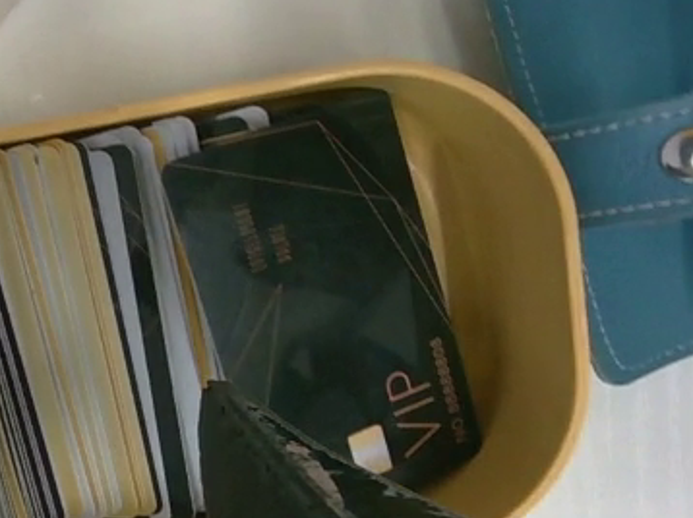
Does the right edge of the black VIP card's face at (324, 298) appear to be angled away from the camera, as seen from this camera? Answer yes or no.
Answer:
Yes
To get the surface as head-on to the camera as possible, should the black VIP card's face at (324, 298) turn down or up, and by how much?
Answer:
Turn it up by 7 degrees
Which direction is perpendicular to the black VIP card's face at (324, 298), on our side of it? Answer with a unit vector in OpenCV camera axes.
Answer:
x=0.48, y=0.06, z=-0.88
